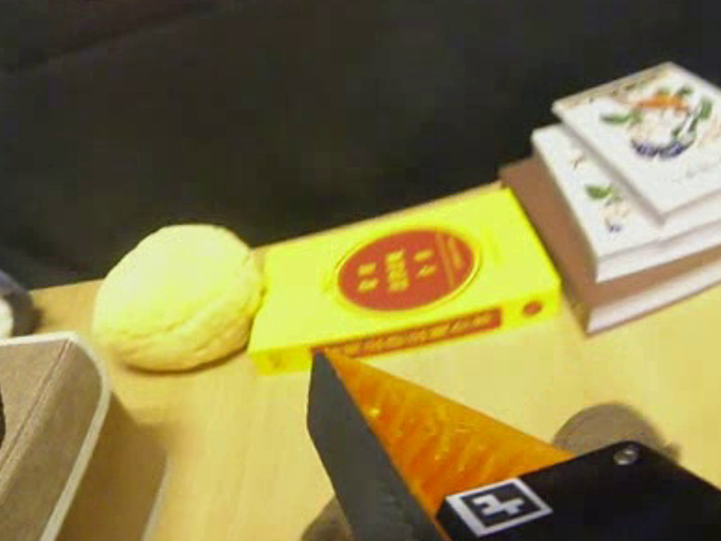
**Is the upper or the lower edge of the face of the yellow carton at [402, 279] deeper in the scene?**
upper

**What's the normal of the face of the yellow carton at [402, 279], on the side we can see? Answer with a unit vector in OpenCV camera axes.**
[-0.21, -0.74, -0.64]

